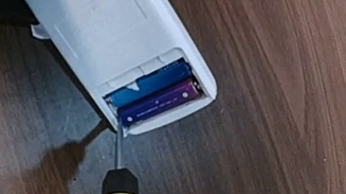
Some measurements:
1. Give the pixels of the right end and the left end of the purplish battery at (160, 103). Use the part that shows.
(199, 86) and (120, 120)
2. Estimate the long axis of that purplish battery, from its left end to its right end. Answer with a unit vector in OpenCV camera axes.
(0.87, -0.38, -0.33)
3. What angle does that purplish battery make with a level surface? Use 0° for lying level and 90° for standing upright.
40°.
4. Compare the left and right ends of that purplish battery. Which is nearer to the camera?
The right end.
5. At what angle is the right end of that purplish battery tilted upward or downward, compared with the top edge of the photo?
Upward by 23°.
